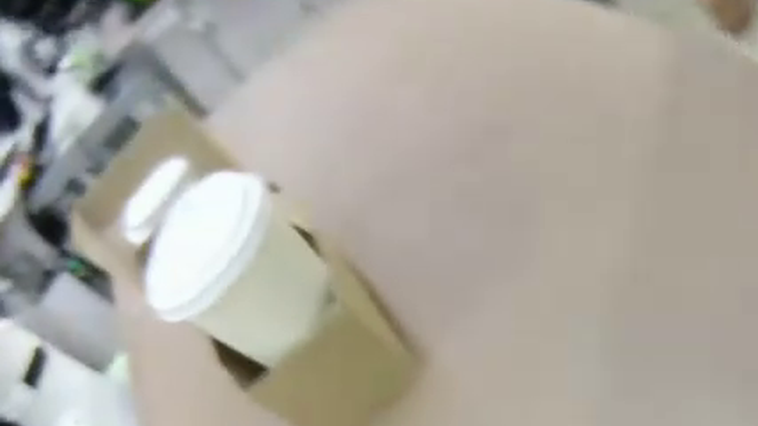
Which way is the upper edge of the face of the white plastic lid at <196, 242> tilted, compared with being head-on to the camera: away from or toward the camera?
Away
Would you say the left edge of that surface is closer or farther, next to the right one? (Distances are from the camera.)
Farther
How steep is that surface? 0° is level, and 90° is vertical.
4°
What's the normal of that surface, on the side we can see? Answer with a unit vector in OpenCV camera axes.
(-0.50, -0.58, -0.64)
